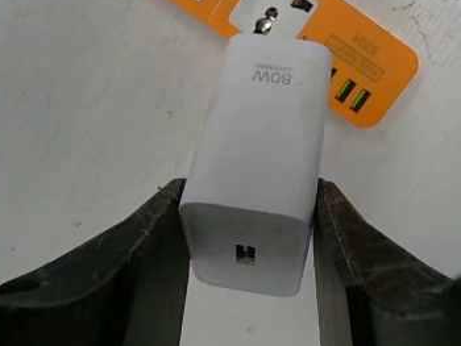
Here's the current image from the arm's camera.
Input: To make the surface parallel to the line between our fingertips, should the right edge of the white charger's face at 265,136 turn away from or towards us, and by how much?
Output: turn it 3 deg towards us
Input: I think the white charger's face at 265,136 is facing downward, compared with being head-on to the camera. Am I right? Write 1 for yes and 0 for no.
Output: 0
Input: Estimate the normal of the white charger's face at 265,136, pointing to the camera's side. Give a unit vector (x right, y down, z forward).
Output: x=-0.03, y=-0.50, z=-0.86
